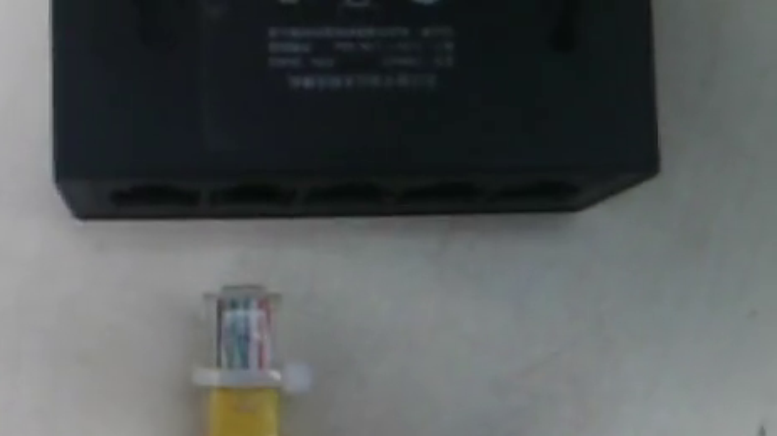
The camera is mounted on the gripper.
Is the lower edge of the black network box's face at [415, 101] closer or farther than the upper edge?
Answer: Closer.
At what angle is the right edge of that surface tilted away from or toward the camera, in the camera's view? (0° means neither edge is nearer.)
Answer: 16 degrees away.
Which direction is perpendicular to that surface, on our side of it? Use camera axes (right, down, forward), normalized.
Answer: x=0.23, y=-0.17, z=-0.96
